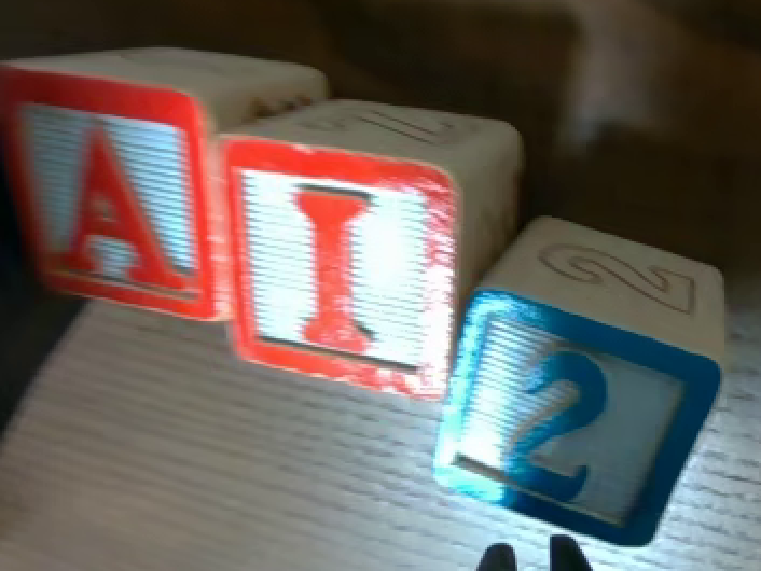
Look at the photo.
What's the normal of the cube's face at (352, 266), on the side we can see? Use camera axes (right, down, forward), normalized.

(-0.40, 0.36, -0.84)

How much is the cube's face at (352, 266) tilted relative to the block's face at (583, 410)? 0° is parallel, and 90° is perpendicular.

2 degrees.

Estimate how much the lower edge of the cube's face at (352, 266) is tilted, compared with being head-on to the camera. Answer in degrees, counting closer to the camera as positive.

-22

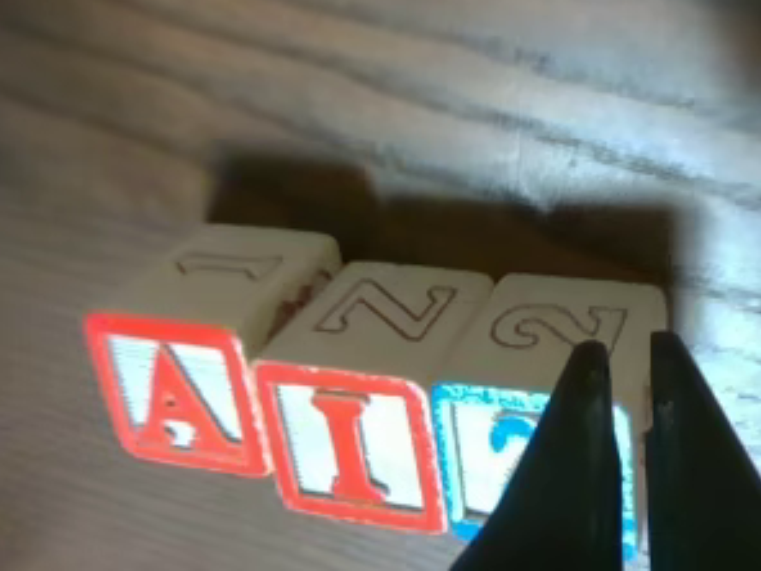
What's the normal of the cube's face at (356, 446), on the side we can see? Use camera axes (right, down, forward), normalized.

(-0.45, 0.50, -0.74)

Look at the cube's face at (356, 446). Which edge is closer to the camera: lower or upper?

Upper.

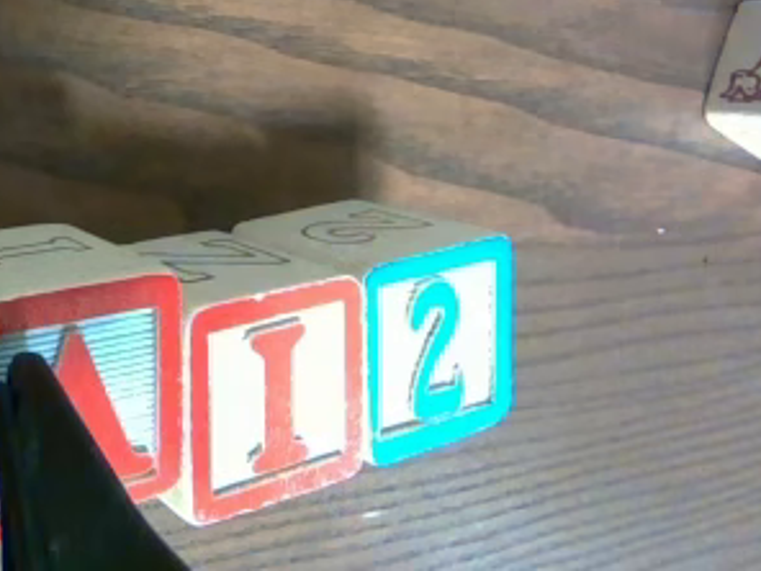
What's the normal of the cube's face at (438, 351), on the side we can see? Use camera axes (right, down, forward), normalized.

(0.73, 0.22, -0.64)

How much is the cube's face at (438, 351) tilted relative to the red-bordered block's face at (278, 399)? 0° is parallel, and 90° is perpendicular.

1 degree.

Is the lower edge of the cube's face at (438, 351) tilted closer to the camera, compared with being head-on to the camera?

No.

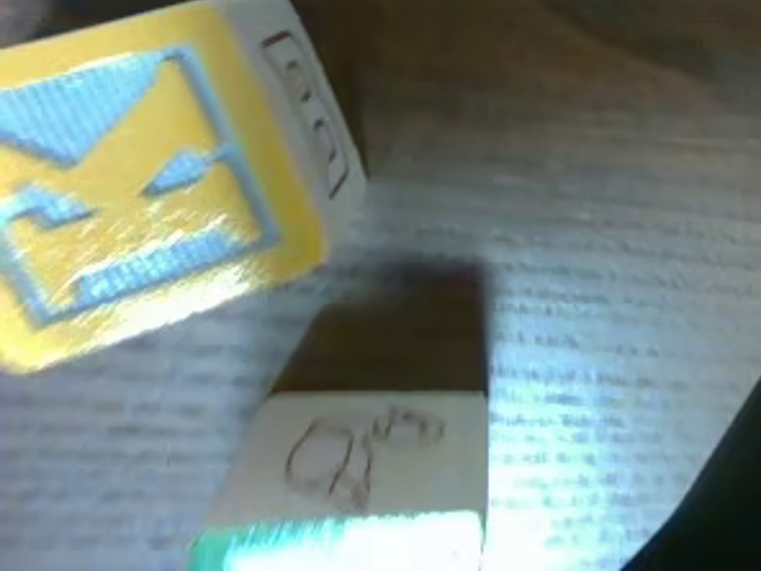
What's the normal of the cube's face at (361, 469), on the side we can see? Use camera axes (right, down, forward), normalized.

(0.07, -0.93, -0.37)

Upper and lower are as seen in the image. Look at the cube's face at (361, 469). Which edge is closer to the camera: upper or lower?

Lower.

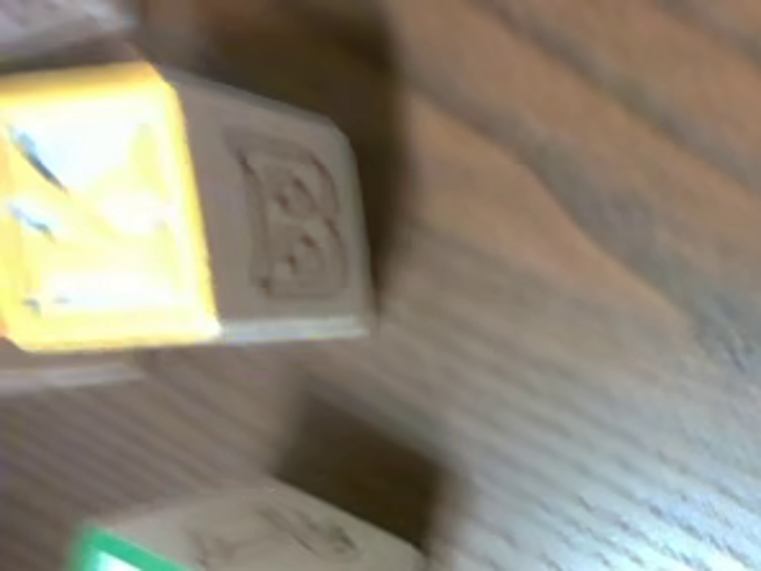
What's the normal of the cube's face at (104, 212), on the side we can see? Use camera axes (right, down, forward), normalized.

(-0.58, 0.00, -0.81)

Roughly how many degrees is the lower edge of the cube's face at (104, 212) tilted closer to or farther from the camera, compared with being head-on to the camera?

3 degrees closer.

